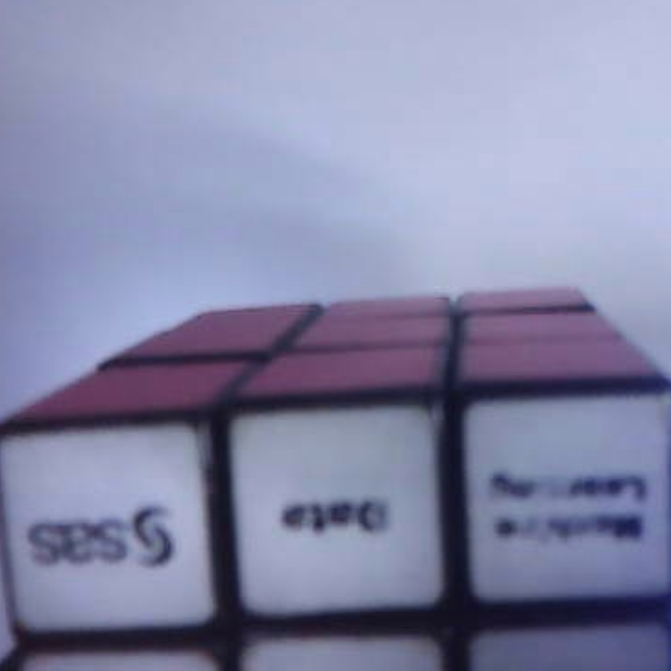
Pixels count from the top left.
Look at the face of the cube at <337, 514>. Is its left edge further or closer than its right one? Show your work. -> Normal (right, down, forward): [-0.15, 0.24, -0.96]
Result: Further.
